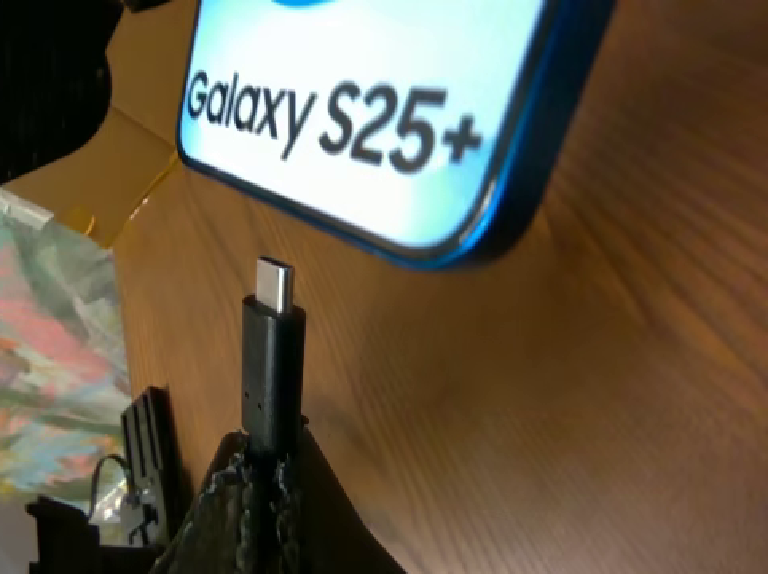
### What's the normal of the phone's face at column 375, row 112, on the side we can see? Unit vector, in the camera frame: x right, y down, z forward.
[-0.63, -0.05, -0.78]

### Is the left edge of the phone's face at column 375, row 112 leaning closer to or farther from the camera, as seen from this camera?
farther

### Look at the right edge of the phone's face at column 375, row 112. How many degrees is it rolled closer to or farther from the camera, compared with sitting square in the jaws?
53 degrees closer

